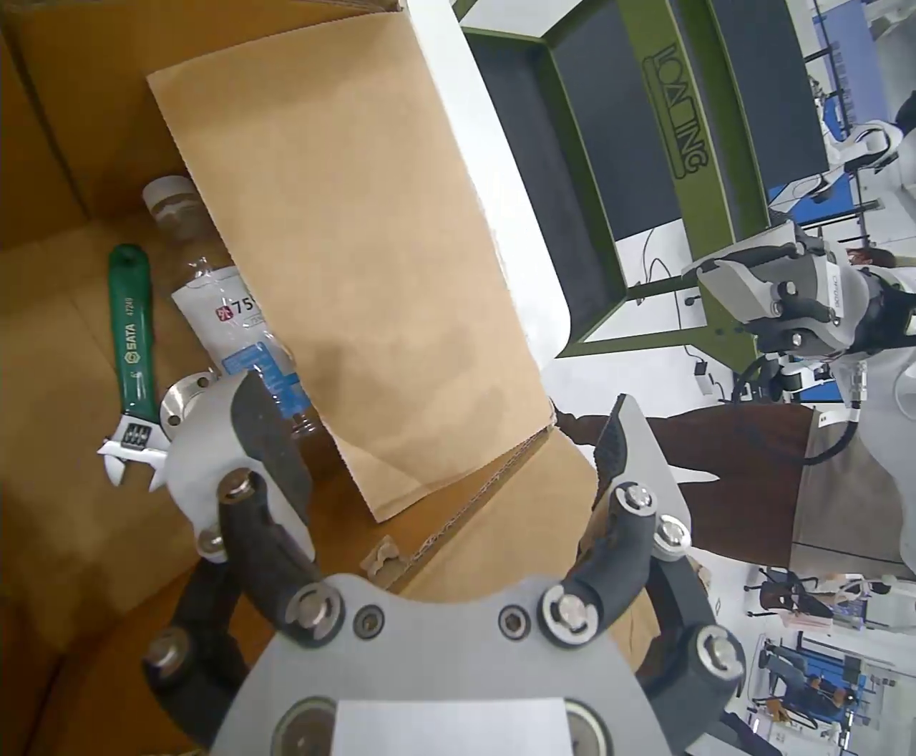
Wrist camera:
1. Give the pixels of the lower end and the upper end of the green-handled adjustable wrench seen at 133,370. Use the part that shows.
142,492 and 130,244
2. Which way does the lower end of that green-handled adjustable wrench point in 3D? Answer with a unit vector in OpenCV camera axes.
(0.04, 1.00, 0.01)
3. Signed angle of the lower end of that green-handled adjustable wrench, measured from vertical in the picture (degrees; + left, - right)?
-3
